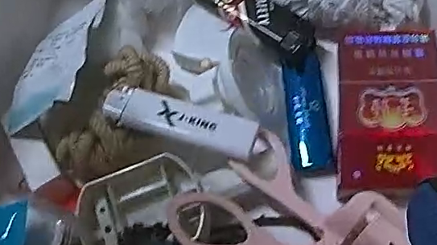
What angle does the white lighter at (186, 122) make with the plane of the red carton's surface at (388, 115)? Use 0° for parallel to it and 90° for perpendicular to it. 7°.
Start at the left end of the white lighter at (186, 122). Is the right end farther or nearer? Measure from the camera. Nearer.
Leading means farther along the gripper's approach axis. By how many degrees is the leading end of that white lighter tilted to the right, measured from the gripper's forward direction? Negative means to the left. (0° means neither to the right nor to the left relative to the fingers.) -71
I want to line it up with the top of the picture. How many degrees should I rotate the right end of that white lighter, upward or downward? Turn it 16° up.
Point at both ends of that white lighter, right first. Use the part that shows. (268, 145) and (104, 98)
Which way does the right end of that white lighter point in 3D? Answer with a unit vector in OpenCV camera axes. (0.94, 0.27, -0.20)
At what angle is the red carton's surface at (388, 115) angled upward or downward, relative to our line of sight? 24° up.
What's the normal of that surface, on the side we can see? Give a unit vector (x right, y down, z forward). (-0.20, -0.40, -0.89)
